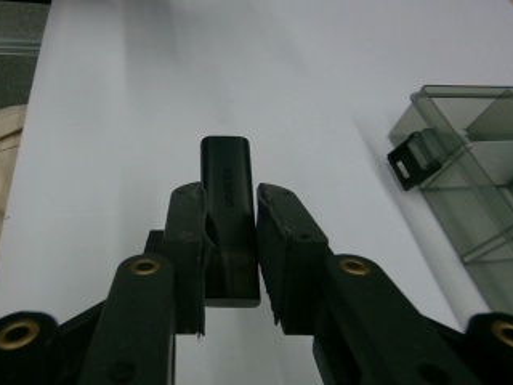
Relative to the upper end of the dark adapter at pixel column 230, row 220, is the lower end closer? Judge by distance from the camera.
yes
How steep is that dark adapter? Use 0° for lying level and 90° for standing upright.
4°
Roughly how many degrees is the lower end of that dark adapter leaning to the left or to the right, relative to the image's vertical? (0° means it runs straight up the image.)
2° right
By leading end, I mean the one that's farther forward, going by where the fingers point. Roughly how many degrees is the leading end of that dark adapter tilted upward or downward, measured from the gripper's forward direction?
41° up
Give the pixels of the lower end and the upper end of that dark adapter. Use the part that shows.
column 234, row 307 and column 226, row 136
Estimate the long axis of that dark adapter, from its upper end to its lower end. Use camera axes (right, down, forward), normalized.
x=0.08, y=0.85, z=-0.52
